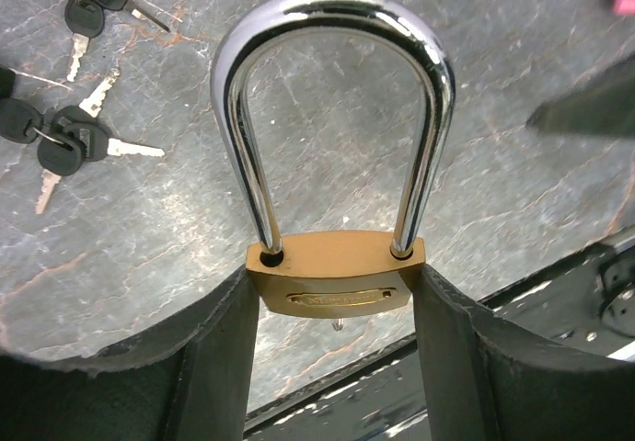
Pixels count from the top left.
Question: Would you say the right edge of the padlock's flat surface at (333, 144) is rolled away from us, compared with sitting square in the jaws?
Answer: Yep

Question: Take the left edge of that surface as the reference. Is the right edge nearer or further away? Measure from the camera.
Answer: Further away

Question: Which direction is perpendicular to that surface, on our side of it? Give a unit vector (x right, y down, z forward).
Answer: [0.14, 0.19, -0.97]

